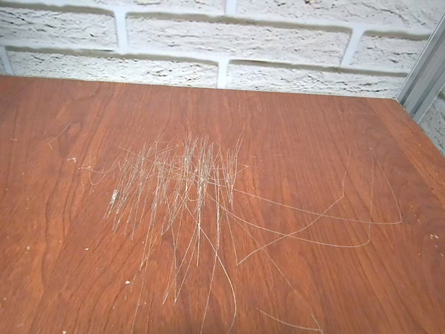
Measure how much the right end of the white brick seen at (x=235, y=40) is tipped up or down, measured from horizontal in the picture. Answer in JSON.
{"direction": "down", "degrees": 5}
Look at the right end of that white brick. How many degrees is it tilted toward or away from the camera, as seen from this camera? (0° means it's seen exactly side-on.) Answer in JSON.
{"direction": "away", "degrees": 5}
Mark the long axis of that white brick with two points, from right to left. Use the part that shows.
(x=345, y=50) and (x=127, y=31)
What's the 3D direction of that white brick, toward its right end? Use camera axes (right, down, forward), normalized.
(1.00, 0.07, 0.07)
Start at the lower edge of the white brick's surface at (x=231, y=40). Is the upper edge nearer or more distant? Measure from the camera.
nearer
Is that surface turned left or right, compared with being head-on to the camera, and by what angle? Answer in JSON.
{"direction": "right", "degrees": 3}
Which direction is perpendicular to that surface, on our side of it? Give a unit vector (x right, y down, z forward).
(0.02, 0.57, -0.82)
